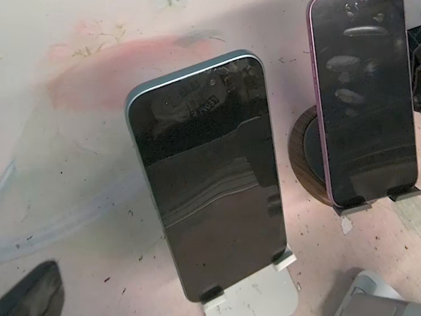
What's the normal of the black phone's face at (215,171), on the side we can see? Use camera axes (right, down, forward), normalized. (0.32, 0.57, -0.75)
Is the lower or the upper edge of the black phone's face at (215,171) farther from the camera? Lower
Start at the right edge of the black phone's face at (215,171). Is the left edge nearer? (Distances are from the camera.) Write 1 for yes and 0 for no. 1
